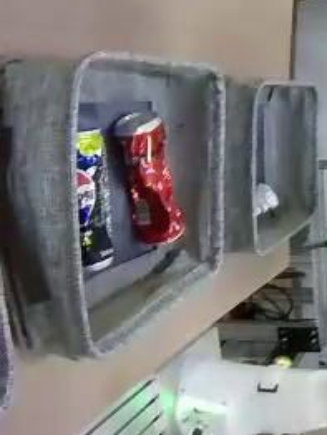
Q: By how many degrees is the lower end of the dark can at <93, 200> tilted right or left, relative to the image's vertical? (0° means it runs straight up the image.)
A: 4 degrees right
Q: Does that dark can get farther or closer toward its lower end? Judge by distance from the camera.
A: farther
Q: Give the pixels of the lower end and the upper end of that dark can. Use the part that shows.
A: <100, 269> and <90, 130>
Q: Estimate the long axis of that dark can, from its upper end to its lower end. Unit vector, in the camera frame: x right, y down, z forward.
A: (0.06, 0.97, 0.25)
